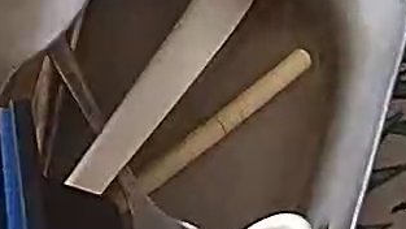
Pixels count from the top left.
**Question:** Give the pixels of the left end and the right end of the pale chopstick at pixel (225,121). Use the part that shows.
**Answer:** (139,187) and (309,52)

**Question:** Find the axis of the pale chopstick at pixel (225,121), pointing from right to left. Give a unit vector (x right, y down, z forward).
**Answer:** [-0.78, 0.60, -0.20]

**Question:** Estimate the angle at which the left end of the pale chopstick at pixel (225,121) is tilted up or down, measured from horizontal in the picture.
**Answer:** 38 deg down

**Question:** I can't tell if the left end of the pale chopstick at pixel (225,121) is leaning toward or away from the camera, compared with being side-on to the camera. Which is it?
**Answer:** Toward the camera

